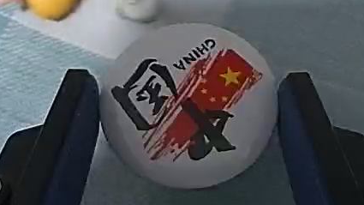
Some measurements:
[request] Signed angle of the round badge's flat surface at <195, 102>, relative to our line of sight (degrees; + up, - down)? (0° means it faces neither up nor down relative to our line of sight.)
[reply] 18
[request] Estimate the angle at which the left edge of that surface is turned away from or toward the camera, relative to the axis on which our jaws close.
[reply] away from the camera by 4°
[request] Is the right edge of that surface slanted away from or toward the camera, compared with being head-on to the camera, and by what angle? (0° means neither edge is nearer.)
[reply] toward the camera by 3°
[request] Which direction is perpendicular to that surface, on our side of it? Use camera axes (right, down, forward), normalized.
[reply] [-0.08, -0.31, -0.95]
